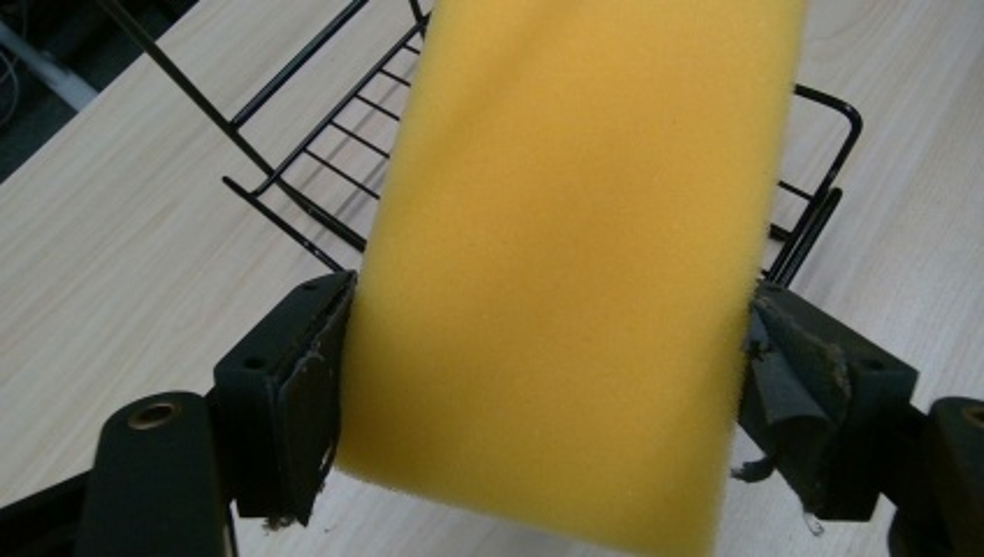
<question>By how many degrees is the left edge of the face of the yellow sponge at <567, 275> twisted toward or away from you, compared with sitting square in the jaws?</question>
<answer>Away by 5 degrees.</answer>
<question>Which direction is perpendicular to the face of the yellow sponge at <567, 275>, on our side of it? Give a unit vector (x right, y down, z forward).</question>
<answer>x=-0.08, y=-0.07, z=-0.99</answer>
